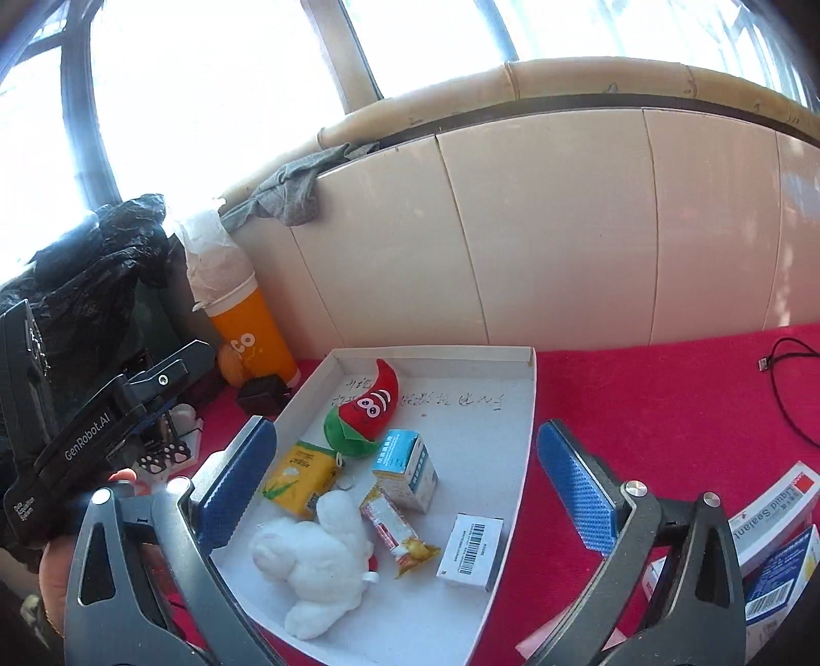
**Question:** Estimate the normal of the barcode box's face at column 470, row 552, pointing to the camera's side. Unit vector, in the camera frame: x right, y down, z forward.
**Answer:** (-0.28, -0.79, -0.54)

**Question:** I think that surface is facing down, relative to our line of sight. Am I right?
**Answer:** no

